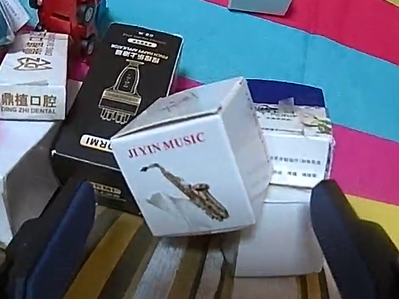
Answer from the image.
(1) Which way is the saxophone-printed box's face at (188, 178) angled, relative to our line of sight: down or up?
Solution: down
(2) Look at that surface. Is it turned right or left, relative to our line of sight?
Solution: left
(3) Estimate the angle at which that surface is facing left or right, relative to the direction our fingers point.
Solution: 15 deg left
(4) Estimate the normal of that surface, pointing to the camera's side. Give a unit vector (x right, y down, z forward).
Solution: (-0.26, 0.40, -0.88)
